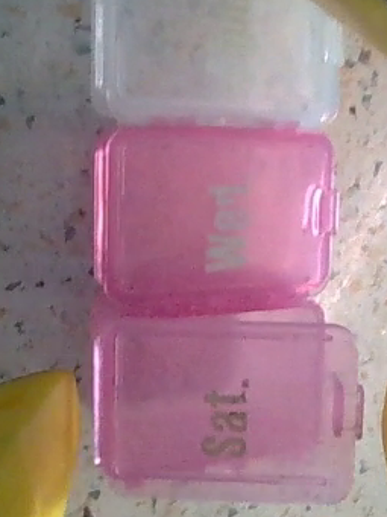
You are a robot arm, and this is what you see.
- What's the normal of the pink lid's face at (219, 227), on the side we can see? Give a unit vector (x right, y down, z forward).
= x=0.27, y=0.19, z=-0.94
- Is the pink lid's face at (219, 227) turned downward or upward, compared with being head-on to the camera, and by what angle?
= Down by 8°.
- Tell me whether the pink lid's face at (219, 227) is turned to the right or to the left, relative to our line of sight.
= Right.
